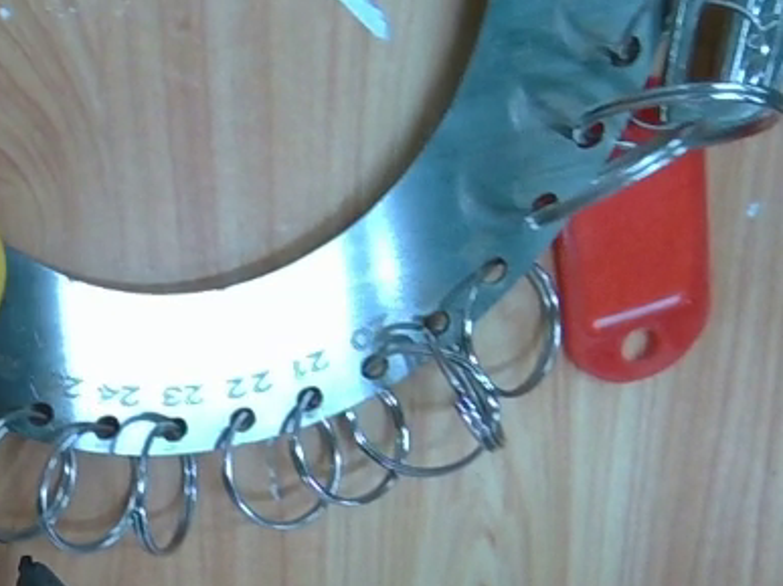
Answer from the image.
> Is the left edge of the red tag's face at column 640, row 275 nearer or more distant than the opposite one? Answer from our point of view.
Nearer.
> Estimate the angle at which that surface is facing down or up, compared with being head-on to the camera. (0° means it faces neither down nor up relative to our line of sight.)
17° down.
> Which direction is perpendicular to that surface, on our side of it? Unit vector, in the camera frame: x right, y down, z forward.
x=0.42, y=0.23, z=-0.88
